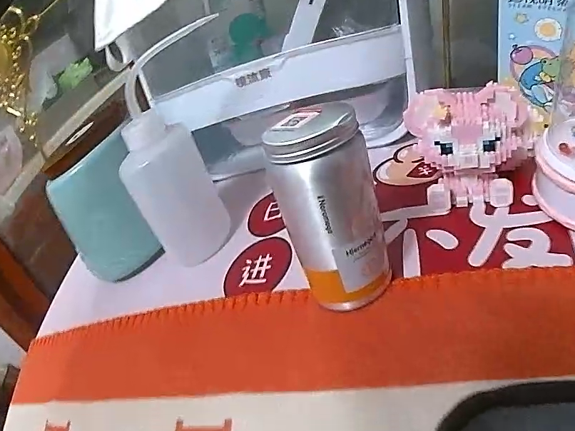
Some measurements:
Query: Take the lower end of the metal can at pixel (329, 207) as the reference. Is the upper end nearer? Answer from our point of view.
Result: Yes
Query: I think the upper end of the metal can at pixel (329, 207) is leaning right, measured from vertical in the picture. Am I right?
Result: No
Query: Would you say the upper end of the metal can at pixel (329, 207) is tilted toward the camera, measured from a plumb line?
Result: No
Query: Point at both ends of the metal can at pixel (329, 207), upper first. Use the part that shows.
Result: (305, 107) and (358, 307)
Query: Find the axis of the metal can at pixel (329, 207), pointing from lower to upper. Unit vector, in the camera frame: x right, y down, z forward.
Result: [-0.31, -0.85, -0.42]
